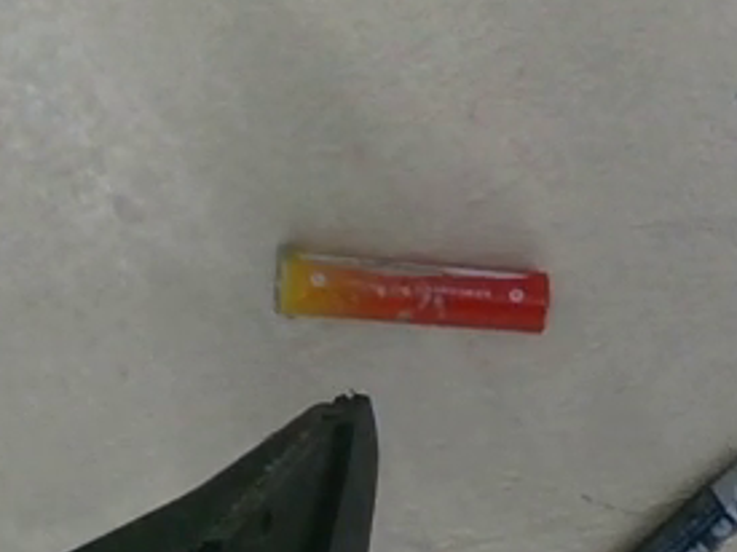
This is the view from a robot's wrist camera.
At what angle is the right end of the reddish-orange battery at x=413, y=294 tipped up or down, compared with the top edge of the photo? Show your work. Ends: right x=546, y=305; left x=277, y=283
Result: 5° down
